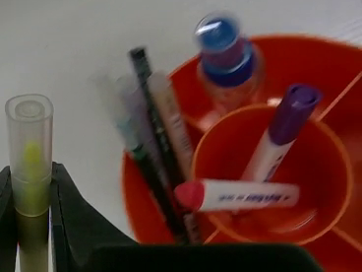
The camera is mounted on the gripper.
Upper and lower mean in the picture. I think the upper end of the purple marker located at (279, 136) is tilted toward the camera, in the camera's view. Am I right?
yes
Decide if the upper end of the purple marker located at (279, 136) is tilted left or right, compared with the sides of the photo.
right
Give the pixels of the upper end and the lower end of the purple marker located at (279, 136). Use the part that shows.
(308, 85) and (251, 184)
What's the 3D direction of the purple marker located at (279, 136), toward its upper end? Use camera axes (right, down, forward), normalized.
[0.11, -0.55, -0.83]
